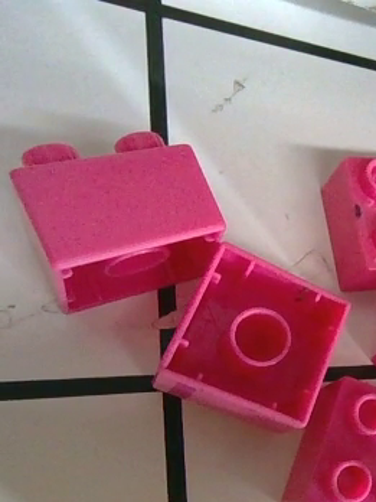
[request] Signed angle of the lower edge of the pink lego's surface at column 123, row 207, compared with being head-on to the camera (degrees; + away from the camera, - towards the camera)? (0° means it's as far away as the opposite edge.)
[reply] -24
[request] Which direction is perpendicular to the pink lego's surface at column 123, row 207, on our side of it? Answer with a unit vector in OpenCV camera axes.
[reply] x=0.12, y=-0.35, z=-0.93
